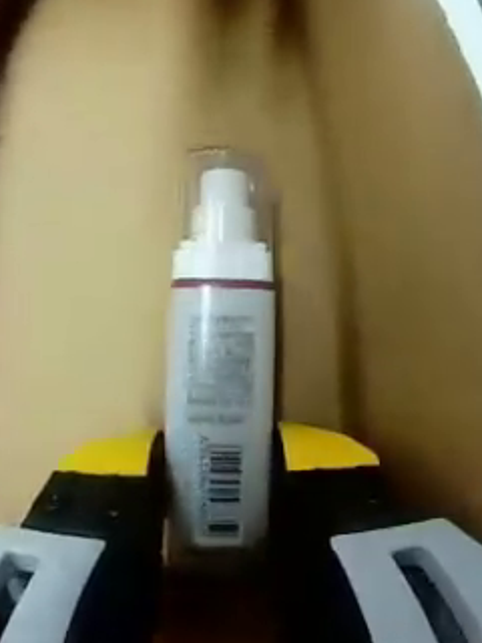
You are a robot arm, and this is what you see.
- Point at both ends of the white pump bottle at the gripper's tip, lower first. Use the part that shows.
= (218, 549) and (222, 161)
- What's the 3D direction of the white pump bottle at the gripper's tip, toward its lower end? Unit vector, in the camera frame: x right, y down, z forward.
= x=0.01, y=0.98, z=-0.21
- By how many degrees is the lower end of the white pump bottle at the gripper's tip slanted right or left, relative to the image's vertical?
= 0 degrees
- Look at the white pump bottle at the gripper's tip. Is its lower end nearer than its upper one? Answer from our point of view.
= Yes
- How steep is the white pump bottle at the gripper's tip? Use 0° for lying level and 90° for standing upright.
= 5 degrees
